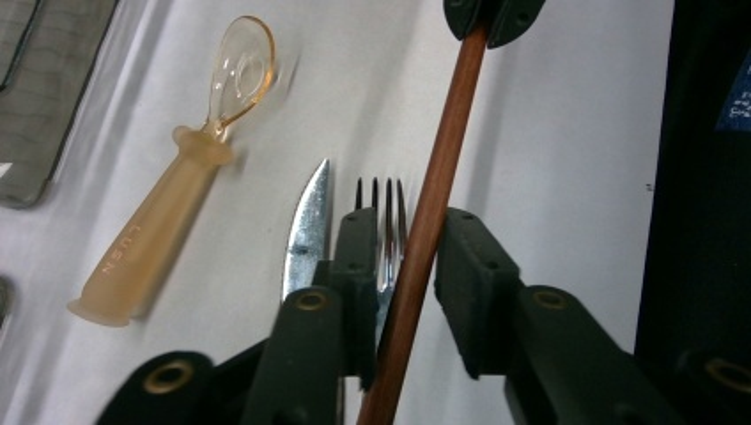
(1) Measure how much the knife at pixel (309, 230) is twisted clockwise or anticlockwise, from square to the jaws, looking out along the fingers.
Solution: 13° clockwise
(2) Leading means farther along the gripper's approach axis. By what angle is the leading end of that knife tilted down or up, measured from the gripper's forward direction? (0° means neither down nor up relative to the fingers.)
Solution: 61° up
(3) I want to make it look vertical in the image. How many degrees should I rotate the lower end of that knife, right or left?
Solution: turn it 13° right
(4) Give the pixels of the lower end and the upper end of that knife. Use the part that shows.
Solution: (292, 303) and (326, 159)
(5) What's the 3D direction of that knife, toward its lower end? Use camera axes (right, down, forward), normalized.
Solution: x=-0.20, y=0.96, z=-0.19
